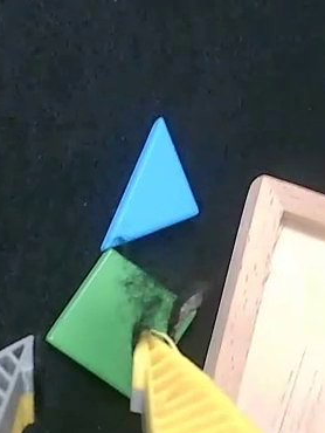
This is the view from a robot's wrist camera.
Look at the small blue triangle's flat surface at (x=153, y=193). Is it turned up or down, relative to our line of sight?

Up

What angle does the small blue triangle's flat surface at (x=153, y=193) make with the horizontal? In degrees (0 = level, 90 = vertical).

2 degrees

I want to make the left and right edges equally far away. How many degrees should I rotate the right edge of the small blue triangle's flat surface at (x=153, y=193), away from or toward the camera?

Turn it toward the camera by 16 degrees

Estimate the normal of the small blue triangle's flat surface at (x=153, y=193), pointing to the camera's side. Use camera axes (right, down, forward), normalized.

(0.28, -0.12, -0.95)

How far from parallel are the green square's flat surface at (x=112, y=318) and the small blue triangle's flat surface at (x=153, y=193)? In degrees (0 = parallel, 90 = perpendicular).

1 degree

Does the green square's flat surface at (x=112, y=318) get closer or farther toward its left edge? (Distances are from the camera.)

Closer

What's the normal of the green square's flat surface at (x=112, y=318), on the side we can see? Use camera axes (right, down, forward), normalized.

(0.28, -0.15, -0.95)

